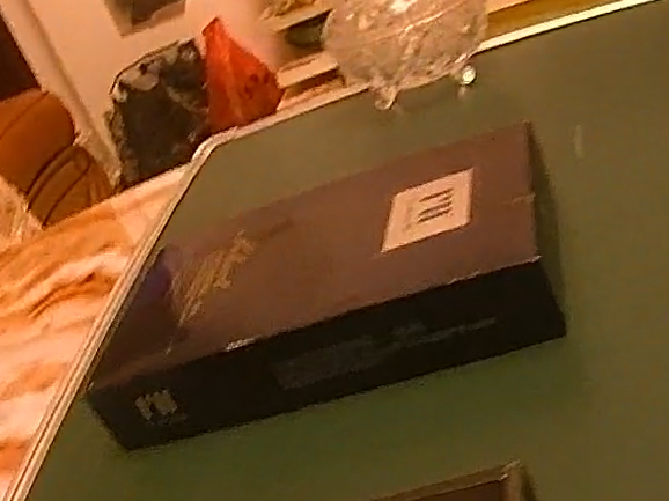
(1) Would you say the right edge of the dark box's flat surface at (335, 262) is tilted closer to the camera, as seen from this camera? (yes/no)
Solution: Yes.
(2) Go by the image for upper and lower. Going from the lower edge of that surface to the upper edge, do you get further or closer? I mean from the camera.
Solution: Further.
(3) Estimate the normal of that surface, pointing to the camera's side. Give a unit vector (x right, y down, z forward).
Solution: x=-0.41, y=-0.80, z=-0.44
